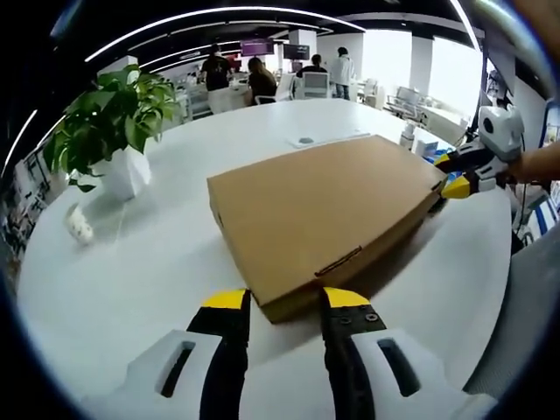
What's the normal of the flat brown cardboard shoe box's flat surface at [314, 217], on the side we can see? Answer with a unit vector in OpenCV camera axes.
x=-0.05, y=-0.70, z=-0.71
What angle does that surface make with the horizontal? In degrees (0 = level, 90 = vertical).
1 deg
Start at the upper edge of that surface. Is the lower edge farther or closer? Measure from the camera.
closer
